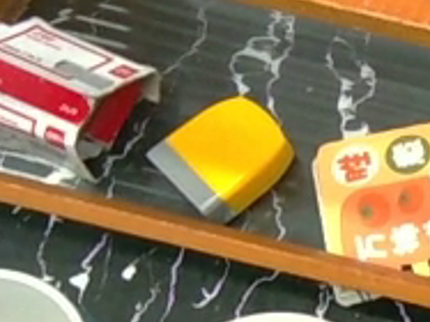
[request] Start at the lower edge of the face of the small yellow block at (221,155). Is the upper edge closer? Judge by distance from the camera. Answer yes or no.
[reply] no
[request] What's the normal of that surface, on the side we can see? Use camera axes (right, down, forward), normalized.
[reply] (-0.27, -0.45, -0.85)
